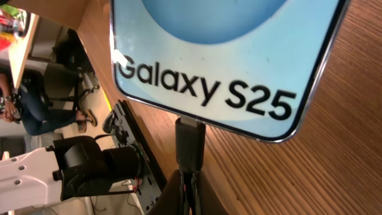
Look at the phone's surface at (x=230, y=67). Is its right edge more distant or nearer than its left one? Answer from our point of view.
nearer
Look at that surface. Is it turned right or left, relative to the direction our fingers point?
left
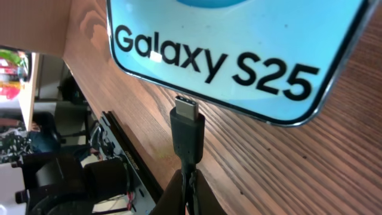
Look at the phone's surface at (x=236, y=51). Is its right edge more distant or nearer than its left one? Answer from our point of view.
nearer
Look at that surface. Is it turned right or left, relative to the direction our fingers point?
left
